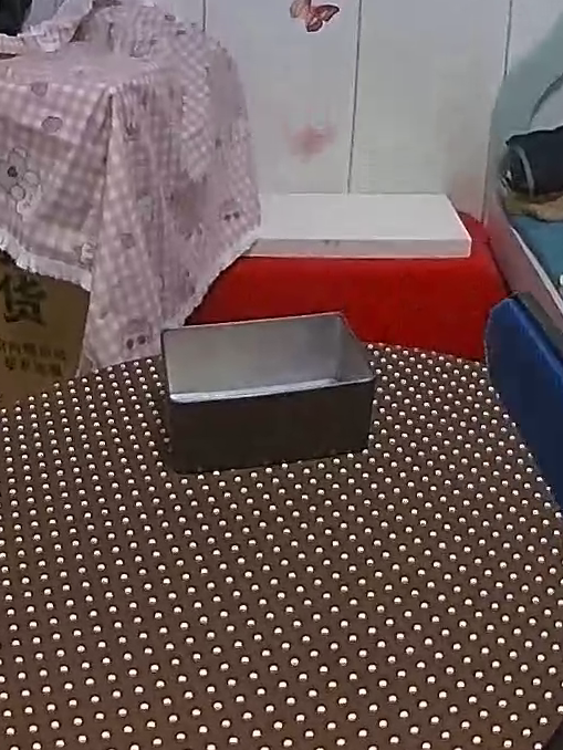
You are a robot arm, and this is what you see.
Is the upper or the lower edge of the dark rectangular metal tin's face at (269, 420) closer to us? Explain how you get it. Normal (right, down, forward): [0.21, 0.57, -0.80]
Result: Upper.
